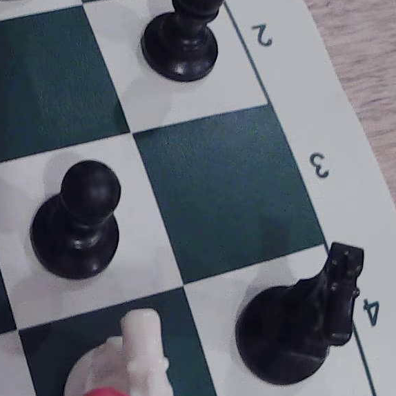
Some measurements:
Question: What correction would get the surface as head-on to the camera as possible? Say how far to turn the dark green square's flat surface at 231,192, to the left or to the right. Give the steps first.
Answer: Normal (right, down, forward): [0.23, -0.37, -0.90]
Result: Turn it 17° left

